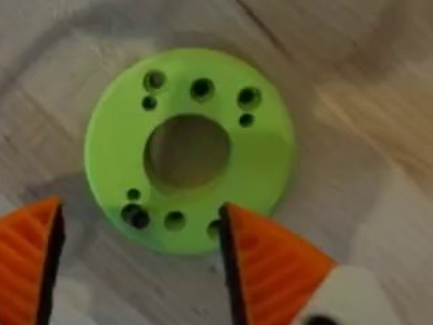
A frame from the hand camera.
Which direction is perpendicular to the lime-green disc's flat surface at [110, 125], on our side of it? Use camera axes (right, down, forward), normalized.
(0.09, 0.25, -0.96)

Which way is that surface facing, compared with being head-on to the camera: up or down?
Down.

